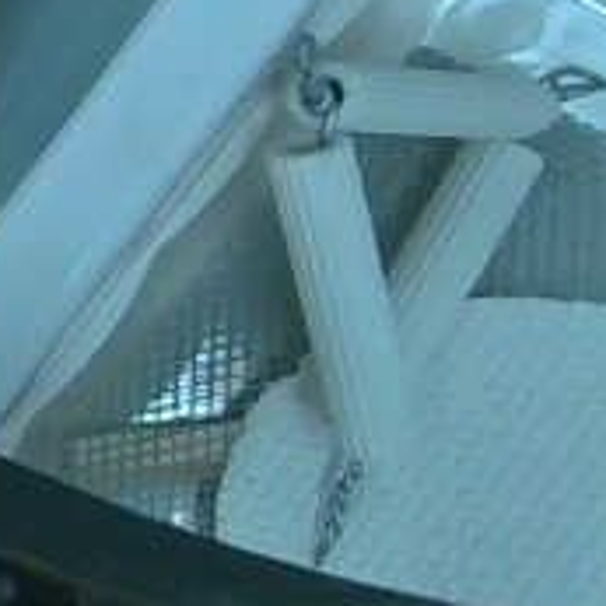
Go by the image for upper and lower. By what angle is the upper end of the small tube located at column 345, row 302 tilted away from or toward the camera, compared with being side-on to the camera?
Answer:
33° toward
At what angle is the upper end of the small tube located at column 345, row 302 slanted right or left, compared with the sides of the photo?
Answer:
11° left
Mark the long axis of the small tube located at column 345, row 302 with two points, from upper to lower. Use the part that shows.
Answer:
column 313, row 143 and column 378, row 467
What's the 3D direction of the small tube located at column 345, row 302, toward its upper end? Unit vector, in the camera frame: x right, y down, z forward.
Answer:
x=-0.11, y=-0.83, z=-0.54
